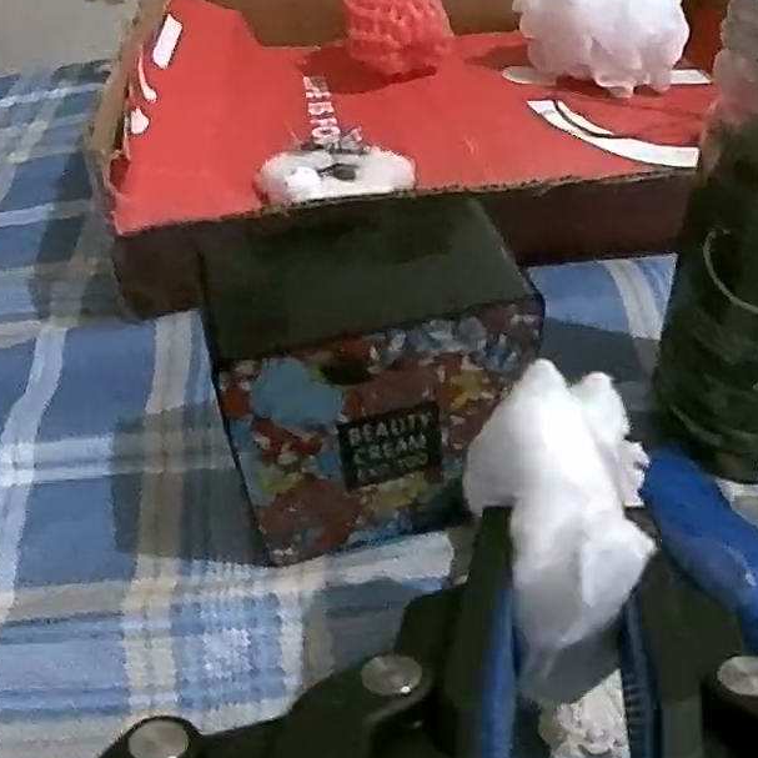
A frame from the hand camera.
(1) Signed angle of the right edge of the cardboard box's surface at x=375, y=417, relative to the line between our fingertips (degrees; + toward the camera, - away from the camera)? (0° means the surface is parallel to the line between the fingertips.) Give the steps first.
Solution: Normal (right, down, forward): x=0.27, y=0.64, z=-0.72
Line between the fingertips: x=0.97, y=0.01, z=-0.22
Result: -26
